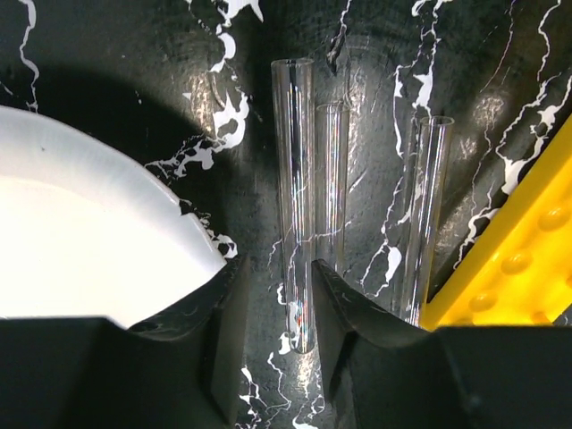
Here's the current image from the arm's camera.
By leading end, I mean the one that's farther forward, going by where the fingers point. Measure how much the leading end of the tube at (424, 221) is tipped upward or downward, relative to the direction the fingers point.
72° up.
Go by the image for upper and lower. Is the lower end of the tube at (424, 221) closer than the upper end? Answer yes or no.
No.
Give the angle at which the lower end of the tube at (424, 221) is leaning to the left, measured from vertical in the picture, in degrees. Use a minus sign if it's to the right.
8
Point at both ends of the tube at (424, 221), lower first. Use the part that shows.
(410, 324) and (438, 116)
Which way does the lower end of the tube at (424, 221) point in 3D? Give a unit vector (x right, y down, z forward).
x=0.09, y=0.86, z=0.51
